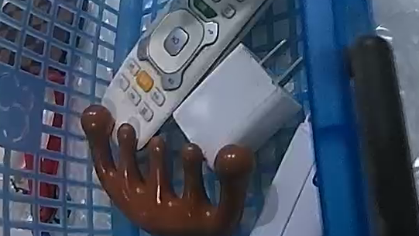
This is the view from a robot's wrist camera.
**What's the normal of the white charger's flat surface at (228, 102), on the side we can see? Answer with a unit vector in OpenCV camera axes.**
(-0.46, -0.22, -0.86)

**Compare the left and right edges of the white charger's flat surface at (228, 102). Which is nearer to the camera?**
the right edge

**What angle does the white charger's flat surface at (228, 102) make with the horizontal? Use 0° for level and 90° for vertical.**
3°

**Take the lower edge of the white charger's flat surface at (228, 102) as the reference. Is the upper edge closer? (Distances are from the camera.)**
no

